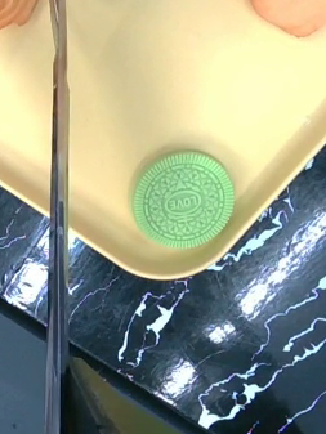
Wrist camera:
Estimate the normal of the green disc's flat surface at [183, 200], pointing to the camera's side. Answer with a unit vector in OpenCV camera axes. (0.05, 0.21, -0.98)
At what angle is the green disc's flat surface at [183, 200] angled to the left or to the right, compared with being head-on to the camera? Right by 5 degrees
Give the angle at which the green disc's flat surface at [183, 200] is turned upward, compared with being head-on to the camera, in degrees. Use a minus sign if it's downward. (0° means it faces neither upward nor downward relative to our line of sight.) -10
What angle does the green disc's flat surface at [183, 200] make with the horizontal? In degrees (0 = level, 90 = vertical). 3 degrees
